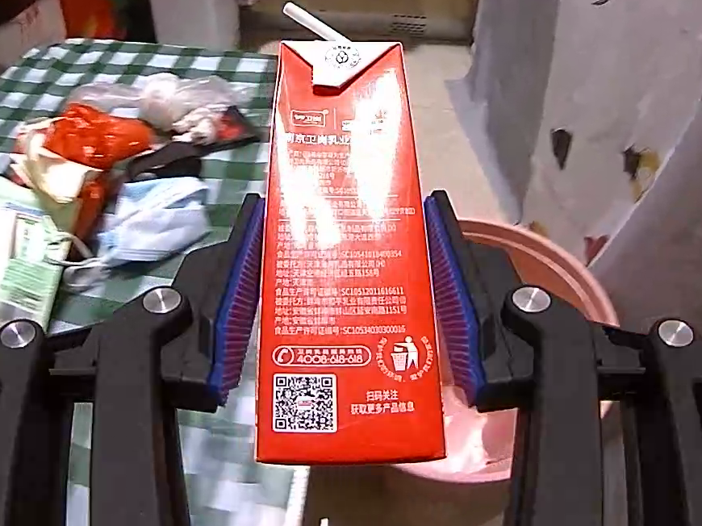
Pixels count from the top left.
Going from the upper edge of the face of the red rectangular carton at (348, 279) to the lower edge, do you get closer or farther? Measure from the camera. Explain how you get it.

Normal (right, down, forward): x=0.05, y=-0.39, z=-0.92
Result: Closer.

